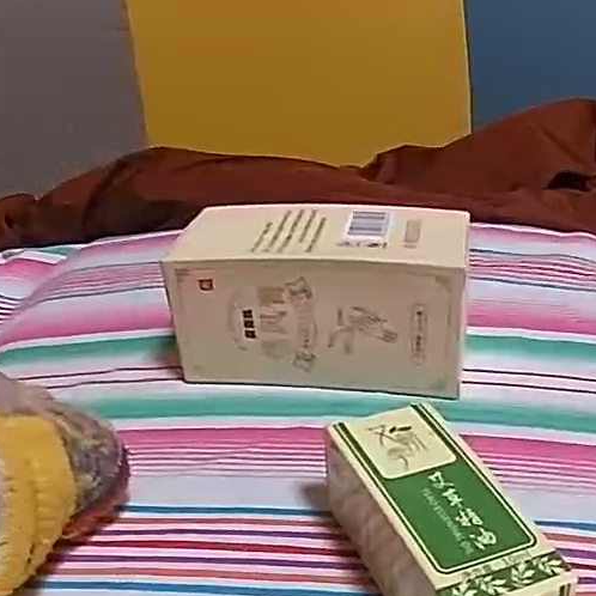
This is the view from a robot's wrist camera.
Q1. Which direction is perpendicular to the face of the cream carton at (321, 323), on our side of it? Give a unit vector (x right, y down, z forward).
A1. (-0.20, 0.38, -0.90)

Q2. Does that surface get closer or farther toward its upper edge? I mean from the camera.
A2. Closer

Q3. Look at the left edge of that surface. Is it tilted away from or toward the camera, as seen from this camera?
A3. Away

